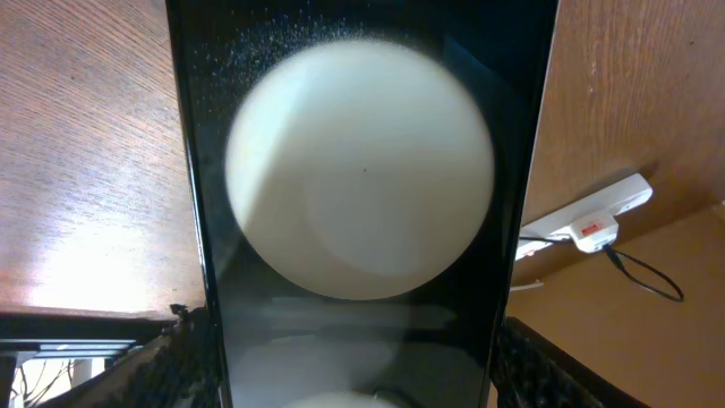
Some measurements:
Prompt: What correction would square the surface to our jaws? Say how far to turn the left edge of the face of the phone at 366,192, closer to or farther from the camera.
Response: turn it 1 degree farther from the camera

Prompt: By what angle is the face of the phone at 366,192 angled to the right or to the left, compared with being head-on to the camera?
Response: 1 degree right

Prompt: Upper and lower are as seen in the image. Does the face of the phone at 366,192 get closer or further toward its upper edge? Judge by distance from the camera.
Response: closer

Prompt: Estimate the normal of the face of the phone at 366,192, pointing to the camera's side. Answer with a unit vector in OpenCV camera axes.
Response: x=0.01, y=0.33, z=-0.94

